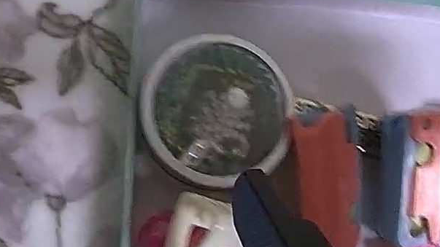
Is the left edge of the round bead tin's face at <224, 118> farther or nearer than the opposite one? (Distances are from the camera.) Nearer.
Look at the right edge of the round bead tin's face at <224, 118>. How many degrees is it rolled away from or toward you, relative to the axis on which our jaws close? 0°.
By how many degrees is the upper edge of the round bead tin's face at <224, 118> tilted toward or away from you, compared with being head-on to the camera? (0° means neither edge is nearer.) 12° away.
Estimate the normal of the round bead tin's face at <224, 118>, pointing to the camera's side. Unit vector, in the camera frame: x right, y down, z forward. x=0.26, y=-0.19, z=-0.95
